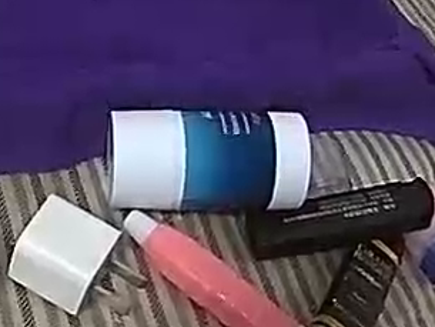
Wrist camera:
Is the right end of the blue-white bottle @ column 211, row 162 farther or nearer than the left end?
farther
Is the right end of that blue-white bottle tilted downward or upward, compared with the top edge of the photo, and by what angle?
0 degrees
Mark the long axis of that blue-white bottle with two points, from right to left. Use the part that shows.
column 315, row 162 and column 106, row 162
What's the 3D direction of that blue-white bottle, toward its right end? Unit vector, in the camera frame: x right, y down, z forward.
x=0.95, y=0.00, z=0.30
